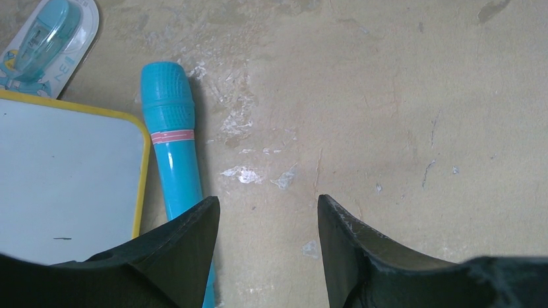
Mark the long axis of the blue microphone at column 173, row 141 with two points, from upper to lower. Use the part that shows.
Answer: column 160, row 62 and column 187, row 216
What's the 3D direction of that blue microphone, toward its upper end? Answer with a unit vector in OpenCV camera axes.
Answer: x=-0.15, y=-0.99, z=-0.07
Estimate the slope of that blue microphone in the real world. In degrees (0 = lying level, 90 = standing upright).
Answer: 6 degrees
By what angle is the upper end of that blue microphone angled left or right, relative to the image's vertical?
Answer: Left by 10 degrees
